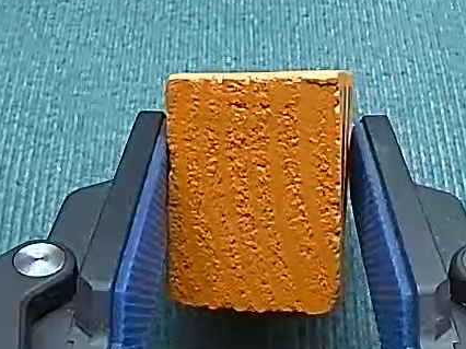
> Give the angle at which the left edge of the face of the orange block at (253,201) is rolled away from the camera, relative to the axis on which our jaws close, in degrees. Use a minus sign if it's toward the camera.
9
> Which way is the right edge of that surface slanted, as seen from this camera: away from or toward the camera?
toward
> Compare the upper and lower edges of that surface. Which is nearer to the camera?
upper
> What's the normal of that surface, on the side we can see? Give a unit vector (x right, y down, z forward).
[-0.18, 0.23, -0.96]
